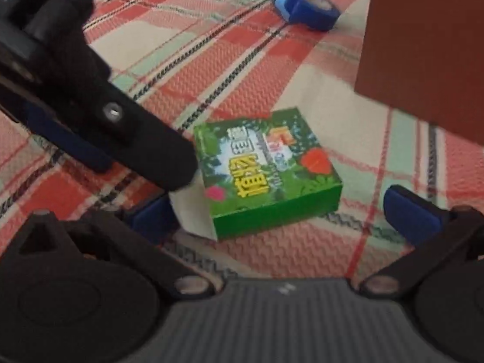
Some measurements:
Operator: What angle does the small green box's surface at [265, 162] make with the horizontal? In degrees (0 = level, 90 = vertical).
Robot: 2°
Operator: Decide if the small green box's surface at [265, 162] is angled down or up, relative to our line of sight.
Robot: Up
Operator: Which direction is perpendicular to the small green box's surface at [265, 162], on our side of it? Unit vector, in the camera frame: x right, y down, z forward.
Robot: [-0.04, -0.61, -0.79]
